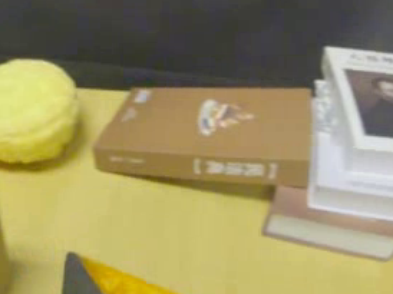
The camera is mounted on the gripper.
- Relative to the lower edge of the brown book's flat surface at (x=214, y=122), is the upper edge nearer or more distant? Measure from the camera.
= More distant
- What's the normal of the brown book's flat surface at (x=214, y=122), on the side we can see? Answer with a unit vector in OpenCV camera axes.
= (-0.07, -0.80, -0.59)
